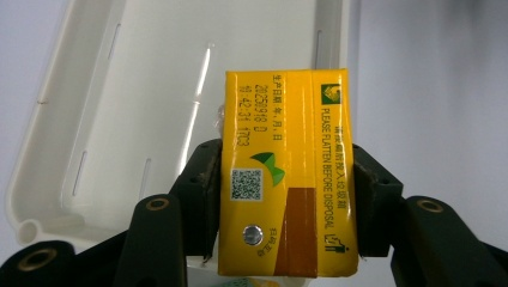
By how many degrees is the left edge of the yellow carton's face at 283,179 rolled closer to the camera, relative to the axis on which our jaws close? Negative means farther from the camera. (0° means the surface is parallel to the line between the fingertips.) -2
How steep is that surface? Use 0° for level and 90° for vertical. 4 degrees
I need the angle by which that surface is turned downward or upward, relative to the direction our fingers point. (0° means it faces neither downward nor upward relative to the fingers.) 31 degrees up
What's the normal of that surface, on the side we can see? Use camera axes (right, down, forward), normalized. [-0.04, -0.22, -0.98]
